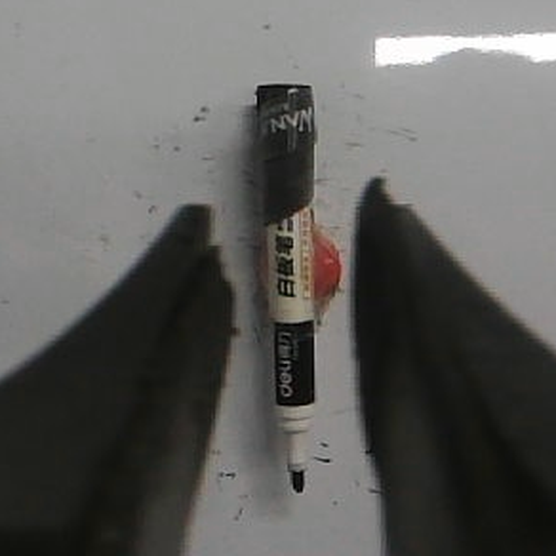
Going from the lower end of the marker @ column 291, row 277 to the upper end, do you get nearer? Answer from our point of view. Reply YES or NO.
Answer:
YES
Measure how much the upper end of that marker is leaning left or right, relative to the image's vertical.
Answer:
left by 2°
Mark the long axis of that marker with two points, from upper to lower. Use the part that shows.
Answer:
column 284, row 84 and column 299, row 492
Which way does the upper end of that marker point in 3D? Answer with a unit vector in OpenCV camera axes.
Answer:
x=-0.04, y=-0.98, z=-0.20
